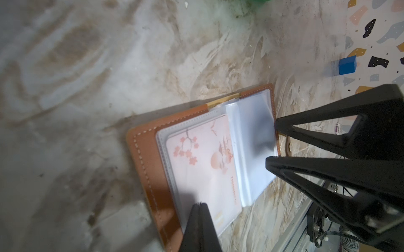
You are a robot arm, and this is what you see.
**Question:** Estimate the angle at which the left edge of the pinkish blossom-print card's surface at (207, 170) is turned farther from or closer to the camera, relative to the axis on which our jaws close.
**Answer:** closer to the camera by 37°

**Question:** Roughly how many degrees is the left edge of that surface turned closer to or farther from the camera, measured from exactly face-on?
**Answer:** closer to the camera by 42°

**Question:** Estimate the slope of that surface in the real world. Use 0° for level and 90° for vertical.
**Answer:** 1°

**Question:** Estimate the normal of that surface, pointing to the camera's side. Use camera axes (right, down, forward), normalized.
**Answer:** [0.62, 0.01, -0.79]

